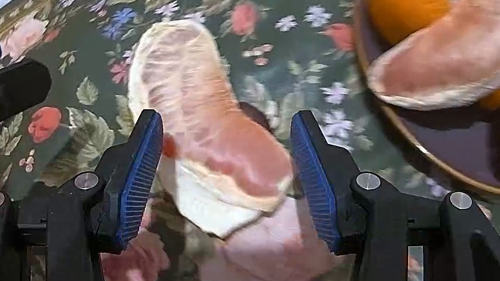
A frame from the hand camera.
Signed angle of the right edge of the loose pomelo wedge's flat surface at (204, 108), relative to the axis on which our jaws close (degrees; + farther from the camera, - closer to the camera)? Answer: 4
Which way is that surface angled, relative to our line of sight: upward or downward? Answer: Up.
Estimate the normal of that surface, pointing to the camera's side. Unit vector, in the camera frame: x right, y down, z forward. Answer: [0.14, -0.39, -0.91]
